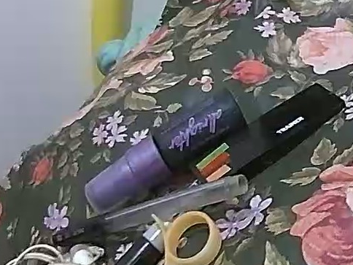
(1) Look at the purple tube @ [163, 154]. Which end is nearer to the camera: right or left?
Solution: the right end
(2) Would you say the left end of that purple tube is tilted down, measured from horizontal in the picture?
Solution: yes
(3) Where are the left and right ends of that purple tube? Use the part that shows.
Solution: [91, 208] and [237, 103]
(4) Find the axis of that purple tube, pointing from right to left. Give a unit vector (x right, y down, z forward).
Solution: [-0.83, 0.55, 0.10]
